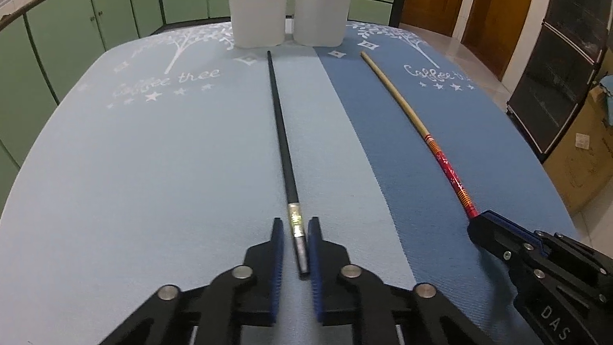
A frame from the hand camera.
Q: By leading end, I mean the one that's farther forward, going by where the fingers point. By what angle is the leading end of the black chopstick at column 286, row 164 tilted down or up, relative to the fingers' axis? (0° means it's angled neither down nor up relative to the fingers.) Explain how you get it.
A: Ends: upper column 268, row 51; lower column 306, row 277
Axis, lower to upper (right, down, forward): x=-0.18, y=-0.78, z=0.59
Fingers: x=-0.06, y=-0.31, z=0.95
Result: Up by 35 degrees.
